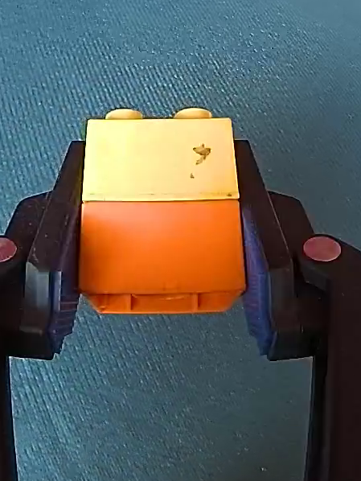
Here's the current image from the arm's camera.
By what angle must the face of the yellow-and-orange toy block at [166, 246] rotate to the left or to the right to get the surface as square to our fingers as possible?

Turn it left by 1°

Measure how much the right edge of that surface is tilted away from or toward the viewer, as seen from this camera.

Away by 2°

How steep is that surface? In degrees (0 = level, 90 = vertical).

24°

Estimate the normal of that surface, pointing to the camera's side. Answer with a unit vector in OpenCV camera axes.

x=0.06, y=0.01, z=-1.00

